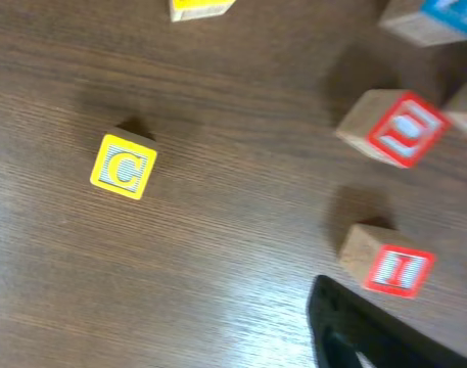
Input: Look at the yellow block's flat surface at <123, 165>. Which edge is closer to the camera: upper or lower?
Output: The upper edge.
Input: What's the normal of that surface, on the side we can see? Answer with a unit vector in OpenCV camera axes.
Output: [0.21, 0.31, -0.93]
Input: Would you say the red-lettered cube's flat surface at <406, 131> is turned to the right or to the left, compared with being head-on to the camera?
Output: To the right.
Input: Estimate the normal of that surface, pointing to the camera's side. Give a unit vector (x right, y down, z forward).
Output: [0.20, 0.30, -0.93]
